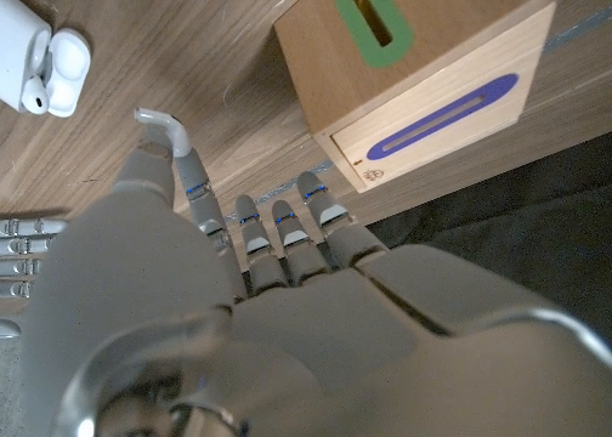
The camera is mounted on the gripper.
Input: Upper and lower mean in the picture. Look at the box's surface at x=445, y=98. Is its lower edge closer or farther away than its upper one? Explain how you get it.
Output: Normal (right, down, forward): [0.28, 0.88, -0.38]
Result: farther away
